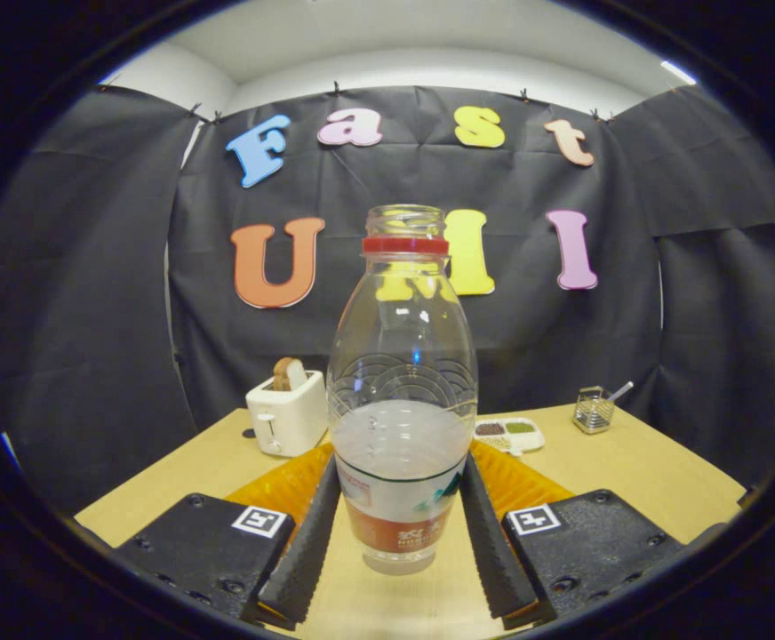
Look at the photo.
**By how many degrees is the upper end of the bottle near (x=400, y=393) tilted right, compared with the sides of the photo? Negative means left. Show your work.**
Ends: upper (x=404, y=204); lower (x=394, y=573)
Result: 2

